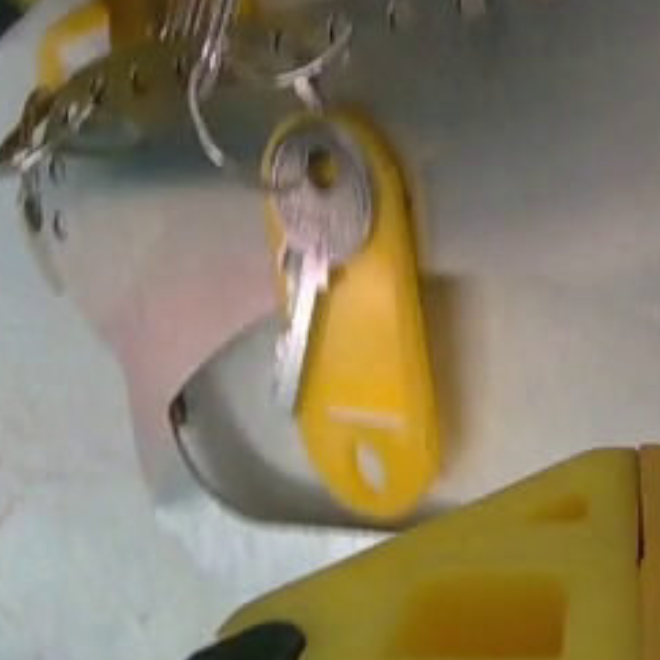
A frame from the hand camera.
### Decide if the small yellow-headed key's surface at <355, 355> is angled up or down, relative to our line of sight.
Down

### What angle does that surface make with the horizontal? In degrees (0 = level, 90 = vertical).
8°

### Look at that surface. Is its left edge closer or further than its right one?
Further

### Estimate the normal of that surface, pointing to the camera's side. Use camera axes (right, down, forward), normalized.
(-0.68, 0.30, -0.67)

